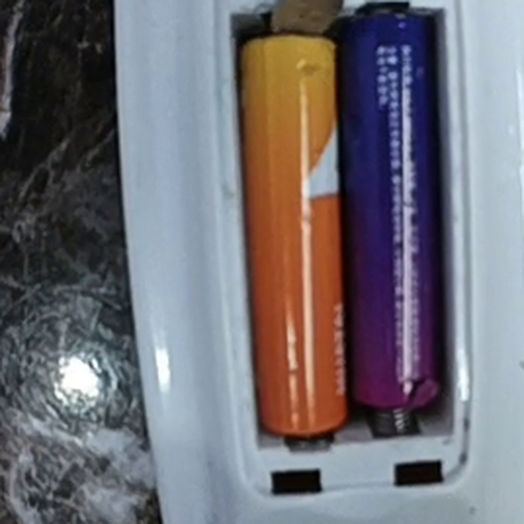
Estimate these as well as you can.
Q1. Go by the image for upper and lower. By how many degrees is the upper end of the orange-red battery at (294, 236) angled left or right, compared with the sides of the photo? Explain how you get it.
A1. Ends: upper (288, 35); lower (302, 437)
Result: 2 degrees left

